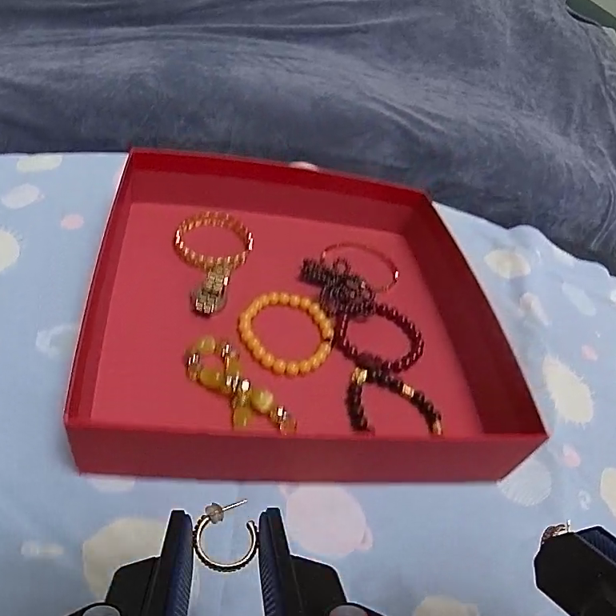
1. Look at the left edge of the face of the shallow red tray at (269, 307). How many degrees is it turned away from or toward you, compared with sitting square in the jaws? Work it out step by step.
Normal (right, down, forward): x=0.26, y=-0.71, z=-0.66
Line between the fingertips: x=0.98, y=0.02, z=0.18
Result: 7° toward
